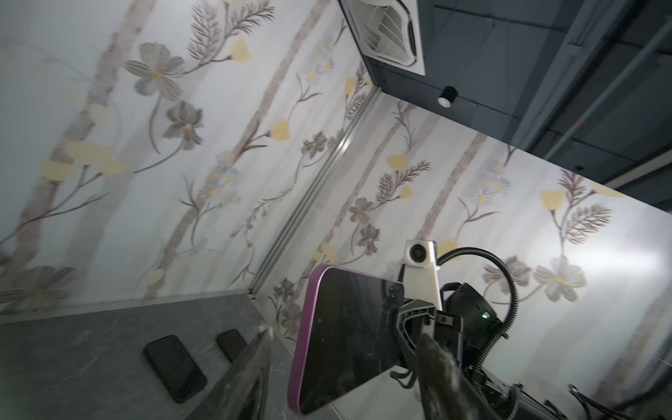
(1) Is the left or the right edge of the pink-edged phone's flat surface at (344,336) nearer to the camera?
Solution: Left.
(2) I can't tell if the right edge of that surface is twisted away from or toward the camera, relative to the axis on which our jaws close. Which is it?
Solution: Away.
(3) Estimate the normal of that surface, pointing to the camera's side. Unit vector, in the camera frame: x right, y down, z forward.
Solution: x=0.80, y=0.01, z=-0.60
